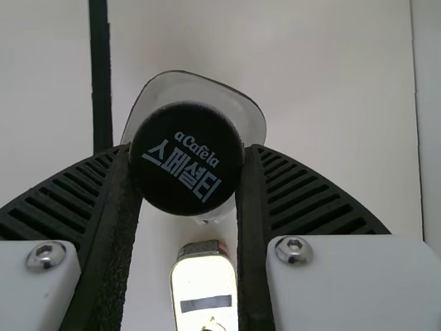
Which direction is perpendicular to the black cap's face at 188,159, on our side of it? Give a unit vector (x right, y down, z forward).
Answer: [0.02, 0.22, -0.98]
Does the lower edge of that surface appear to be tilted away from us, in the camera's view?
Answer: yes
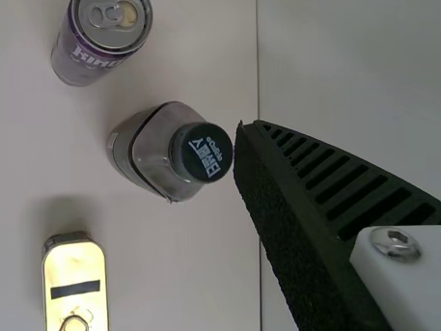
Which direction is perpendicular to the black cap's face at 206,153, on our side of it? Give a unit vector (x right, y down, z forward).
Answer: [0.47, 0.07, -0.88]
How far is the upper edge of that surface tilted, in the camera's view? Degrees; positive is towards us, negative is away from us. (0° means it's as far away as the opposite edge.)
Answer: 3
